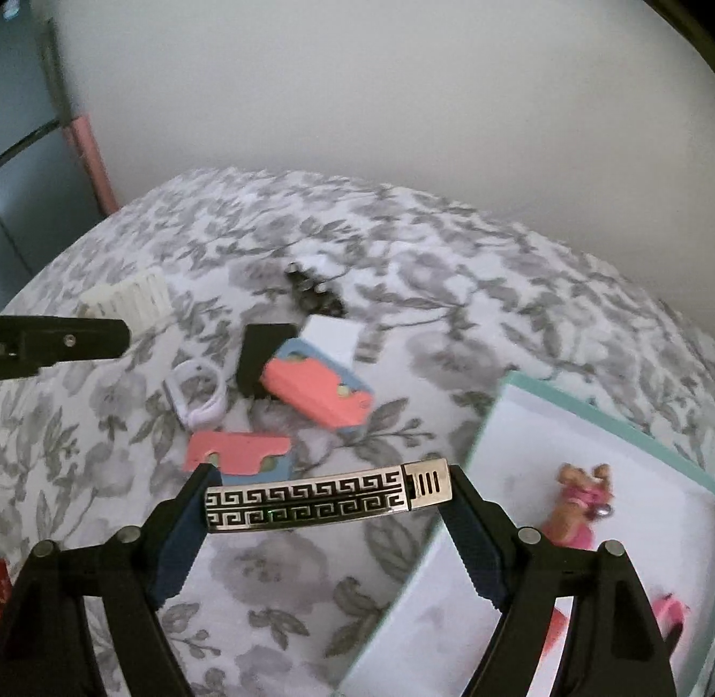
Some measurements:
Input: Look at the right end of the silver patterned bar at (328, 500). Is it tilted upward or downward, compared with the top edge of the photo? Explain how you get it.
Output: Ends: right (449, 476); left (205, 513)
Result: Upward.
